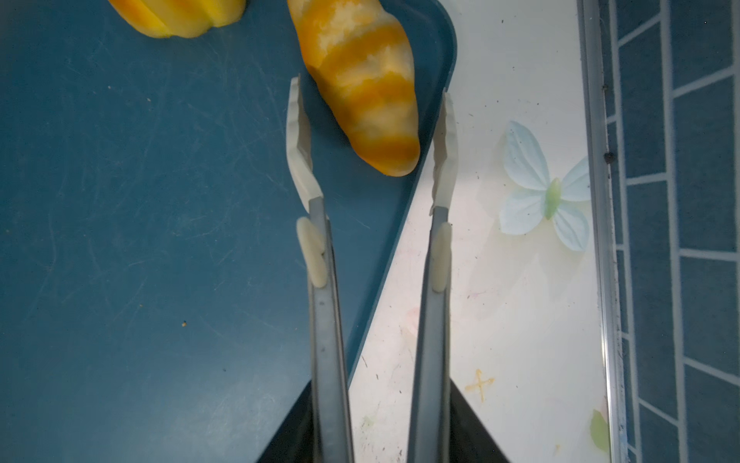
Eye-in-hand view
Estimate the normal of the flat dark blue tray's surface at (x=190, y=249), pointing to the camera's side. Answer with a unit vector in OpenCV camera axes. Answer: (0.12, 0.03, -0.99)
